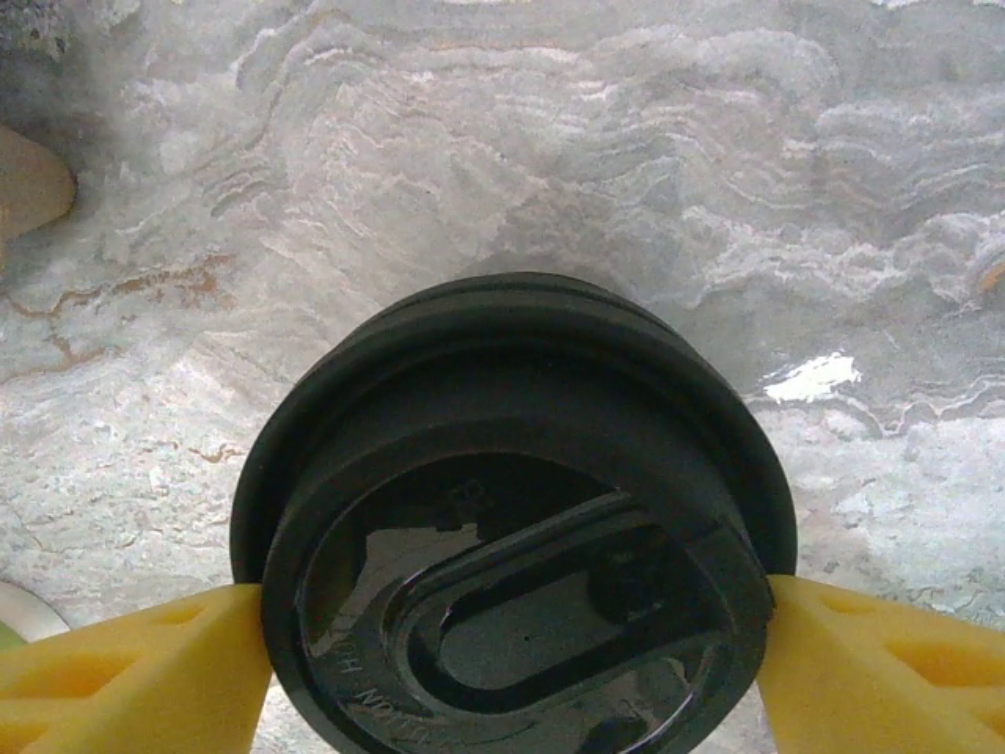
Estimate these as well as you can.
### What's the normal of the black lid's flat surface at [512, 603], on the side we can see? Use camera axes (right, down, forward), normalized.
(-0.06, 0.40, -0.91)

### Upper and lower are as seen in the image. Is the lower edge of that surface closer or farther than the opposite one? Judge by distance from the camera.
farther

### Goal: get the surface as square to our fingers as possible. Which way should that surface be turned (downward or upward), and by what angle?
turn it downward by 1 degree

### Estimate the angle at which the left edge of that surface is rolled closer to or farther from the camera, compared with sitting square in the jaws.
farther from the camera by 3 degrees

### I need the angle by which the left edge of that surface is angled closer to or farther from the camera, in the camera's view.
farther from the camera by 4 degrees

